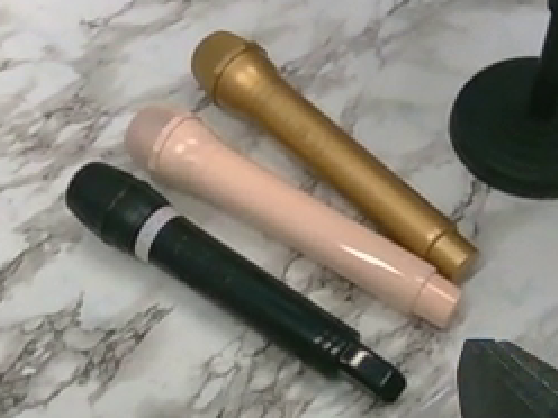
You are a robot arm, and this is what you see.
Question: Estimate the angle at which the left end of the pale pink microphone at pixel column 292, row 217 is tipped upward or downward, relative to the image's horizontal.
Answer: 30° upward

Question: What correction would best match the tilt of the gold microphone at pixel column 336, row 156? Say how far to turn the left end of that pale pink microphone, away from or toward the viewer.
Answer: turn it 5° away from the viewer

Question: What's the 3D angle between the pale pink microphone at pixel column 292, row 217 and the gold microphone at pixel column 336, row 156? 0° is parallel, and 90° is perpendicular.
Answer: 12°

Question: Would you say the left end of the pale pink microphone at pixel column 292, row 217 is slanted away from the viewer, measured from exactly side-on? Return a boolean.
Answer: true

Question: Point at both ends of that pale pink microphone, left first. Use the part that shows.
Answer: column 130, row 124 and column 456, row 311

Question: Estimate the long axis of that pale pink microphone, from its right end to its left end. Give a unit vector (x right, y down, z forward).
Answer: x=-0.82, y=-0.47, z=0.32

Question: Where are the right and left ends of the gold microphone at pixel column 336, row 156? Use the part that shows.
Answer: column 473, row 270 and column 199, row 43

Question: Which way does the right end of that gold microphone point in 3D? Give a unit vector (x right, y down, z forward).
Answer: x=0.69, y=0.61, z=-0.39

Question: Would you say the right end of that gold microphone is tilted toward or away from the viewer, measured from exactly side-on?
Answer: toward the viewer

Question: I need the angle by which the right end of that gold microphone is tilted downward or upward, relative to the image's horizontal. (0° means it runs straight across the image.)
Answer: 40° downward

